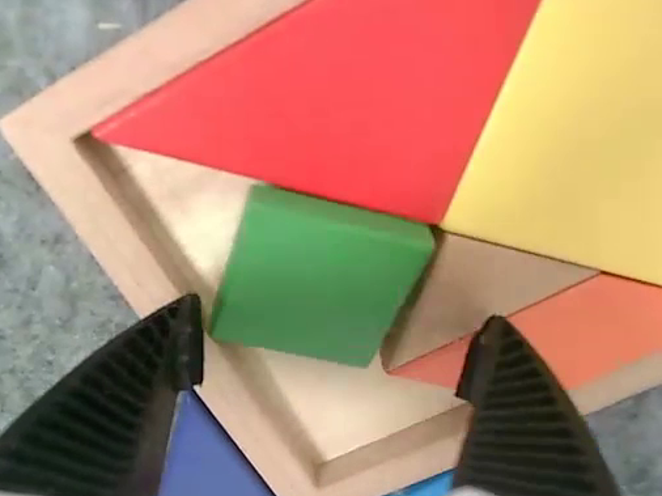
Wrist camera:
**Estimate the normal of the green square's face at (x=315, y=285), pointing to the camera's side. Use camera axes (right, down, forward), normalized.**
x=0.14, y=0.49, z=-0.86

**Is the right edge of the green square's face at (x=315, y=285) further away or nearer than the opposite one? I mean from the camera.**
Further away

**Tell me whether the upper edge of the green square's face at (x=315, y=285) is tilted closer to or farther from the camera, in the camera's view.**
Closer

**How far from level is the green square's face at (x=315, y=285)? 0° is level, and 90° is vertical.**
3 degrees

